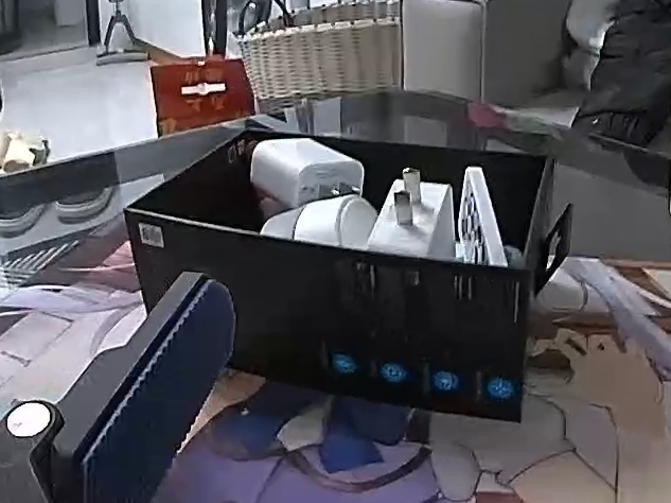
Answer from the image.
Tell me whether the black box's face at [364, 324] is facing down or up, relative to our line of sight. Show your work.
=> Normal (right, down, forward): [-0.35, 0.48, -0.81]
Result: down
